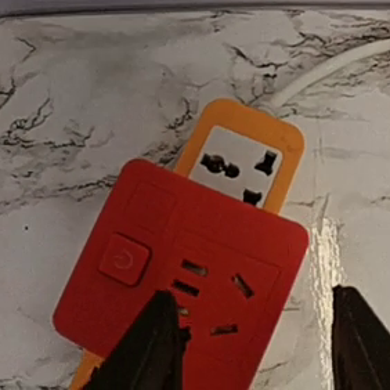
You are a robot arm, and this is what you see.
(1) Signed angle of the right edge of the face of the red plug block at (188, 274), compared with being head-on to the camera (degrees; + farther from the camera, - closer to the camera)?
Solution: -5
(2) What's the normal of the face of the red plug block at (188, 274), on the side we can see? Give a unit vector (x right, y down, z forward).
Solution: x=-0.07, y=-0.19, z=-0.98
